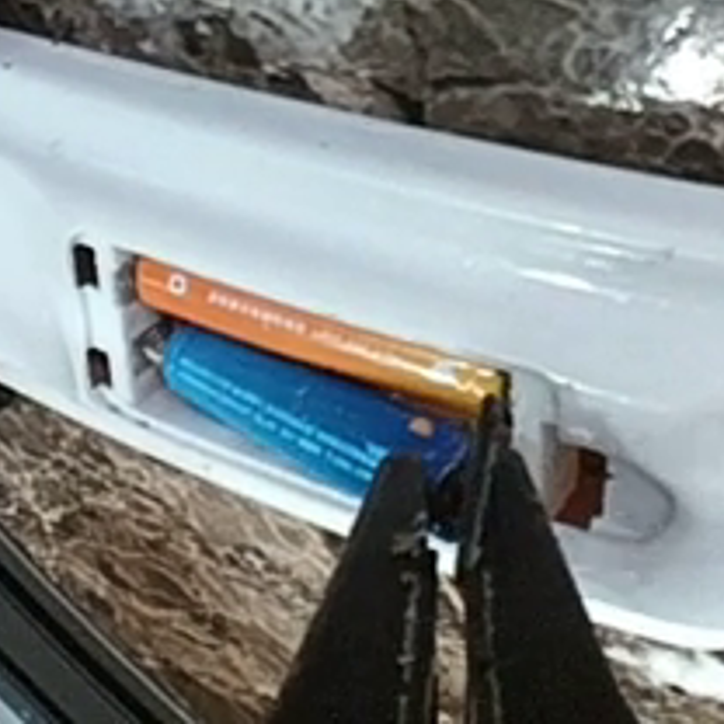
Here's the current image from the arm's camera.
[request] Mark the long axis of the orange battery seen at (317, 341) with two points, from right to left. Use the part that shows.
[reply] (505, 398) and (132, 277)
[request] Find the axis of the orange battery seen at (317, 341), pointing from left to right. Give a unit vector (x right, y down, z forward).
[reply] x=0.86, y=0.27, z=-0.43
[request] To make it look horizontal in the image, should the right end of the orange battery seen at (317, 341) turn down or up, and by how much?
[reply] turn it up by 18°
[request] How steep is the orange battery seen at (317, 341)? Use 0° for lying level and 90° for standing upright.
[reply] 0°
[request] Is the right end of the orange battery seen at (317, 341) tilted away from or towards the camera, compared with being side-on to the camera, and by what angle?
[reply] towards by 28°
